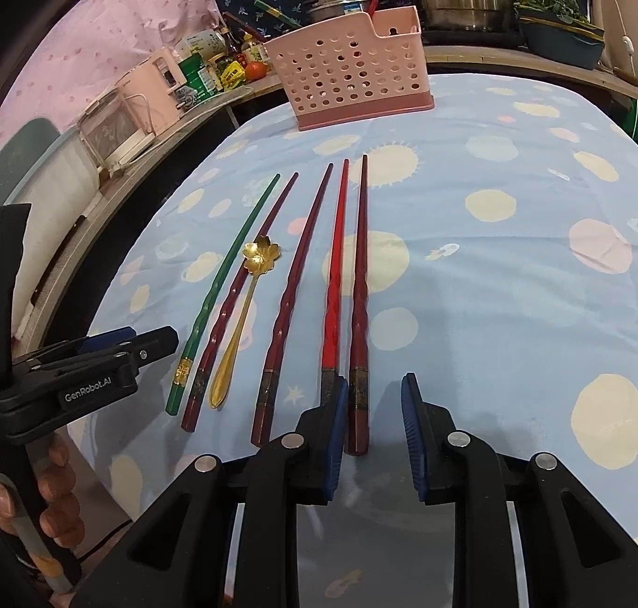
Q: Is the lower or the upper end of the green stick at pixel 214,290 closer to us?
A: Lower.
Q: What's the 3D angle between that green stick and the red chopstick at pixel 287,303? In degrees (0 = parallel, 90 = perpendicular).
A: 4°.
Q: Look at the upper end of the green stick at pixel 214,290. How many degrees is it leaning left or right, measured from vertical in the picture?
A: Right by 24°.
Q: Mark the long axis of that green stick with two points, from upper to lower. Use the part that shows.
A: 279,174 and 170,415
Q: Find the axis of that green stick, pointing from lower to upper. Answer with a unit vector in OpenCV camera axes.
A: [0.22, -0.84, 0.49]
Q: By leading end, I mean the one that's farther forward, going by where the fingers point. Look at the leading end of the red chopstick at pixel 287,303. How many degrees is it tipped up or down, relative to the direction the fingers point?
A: Up by 44°.
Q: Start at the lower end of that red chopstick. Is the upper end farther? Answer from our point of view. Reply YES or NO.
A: YES
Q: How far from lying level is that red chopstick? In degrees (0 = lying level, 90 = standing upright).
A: 1°.
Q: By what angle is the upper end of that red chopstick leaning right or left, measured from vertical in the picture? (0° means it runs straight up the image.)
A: Right by 14°.
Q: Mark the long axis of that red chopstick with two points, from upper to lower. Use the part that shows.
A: 331,163 and 258,447
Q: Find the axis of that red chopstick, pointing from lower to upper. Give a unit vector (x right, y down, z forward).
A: [0.16, -0.84, 0.53]
